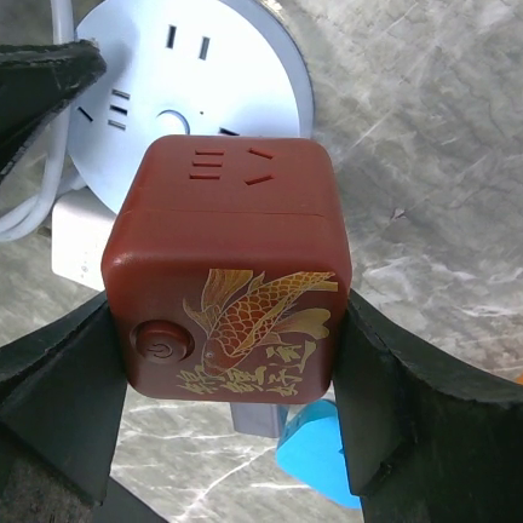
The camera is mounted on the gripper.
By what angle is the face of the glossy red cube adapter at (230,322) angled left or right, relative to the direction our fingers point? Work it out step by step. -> Normal (right, down, forward): x=-0.01, y=0.65, z=-0.76
Fingers: x=-0.01, y=-0.81, z=0.59
Result: Left by 1 degree.
